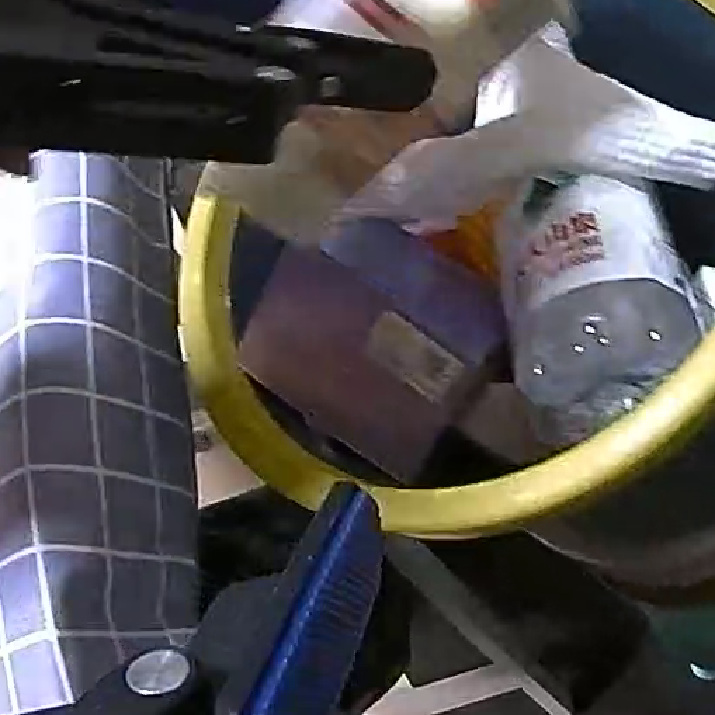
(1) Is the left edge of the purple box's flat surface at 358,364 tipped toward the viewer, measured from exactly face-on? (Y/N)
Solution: N
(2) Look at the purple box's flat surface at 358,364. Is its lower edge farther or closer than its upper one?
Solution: farther
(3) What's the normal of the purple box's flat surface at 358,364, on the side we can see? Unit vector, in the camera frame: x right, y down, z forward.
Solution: x=-0.36, y=0.16, z=-0.92
